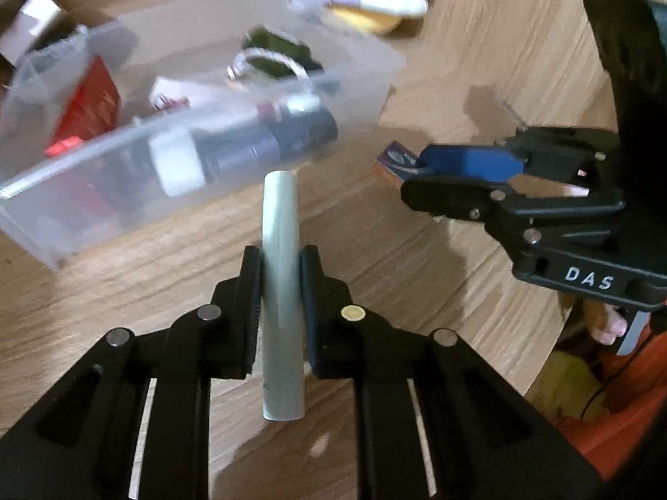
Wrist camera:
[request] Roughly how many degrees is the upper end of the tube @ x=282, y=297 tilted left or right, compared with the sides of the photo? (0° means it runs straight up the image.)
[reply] Left by 1 deg.
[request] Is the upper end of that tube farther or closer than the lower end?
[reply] Farther.
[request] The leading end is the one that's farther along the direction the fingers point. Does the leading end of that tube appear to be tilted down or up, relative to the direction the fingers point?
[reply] Up.
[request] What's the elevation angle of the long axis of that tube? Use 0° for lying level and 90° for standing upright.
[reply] 6 deg.
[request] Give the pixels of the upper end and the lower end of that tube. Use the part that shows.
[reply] x=280, y=171 and x=285, y=421
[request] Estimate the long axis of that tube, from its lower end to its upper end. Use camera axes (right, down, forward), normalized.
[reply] (-0.09, -0.95, 0.31)
